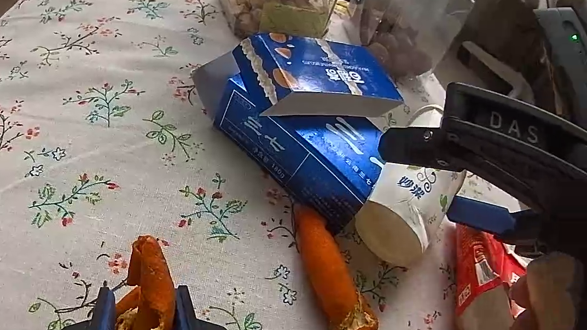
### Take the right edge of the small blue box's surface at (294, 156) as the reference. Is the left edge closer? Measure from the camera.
nope

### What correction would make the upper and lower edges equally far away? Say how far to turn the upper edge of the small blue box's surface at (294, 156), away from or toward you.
turn it 28° away from me

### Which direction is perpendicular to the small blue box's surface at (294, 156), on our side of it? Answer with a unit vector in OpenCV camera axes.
(-0.47, 0.43, -0.77)

